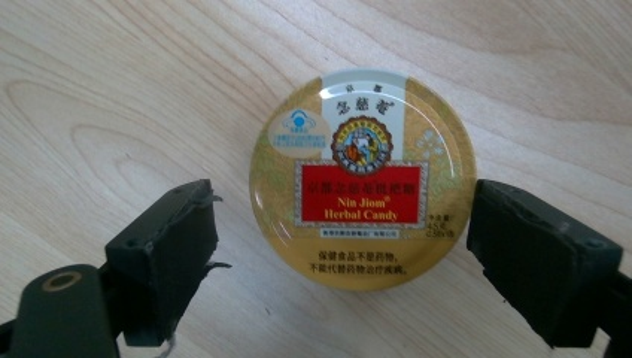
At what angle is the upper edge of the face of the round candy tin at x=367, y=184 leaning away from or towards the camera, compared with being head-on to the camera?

towards by 8°

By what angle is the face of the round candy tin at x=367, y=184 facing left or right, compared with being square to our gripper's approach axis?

left by 2°

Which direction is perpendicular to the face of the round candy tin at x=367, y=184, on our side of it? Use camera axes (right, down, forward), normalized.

[-0.03, 0.12, -0.99]

